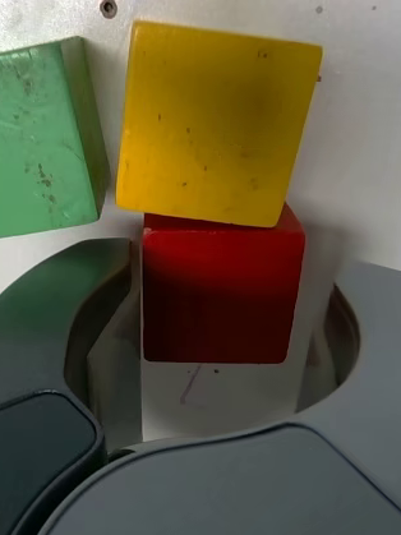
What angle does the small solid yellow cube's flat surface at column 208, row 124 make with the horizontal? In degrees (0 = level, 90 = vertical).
4°
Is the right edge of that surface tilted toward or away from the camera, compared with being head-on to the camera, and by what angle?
away by 5°
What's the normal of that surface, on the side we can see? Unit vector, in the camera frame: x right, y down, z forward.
[0.07, 0.39, -0.92]
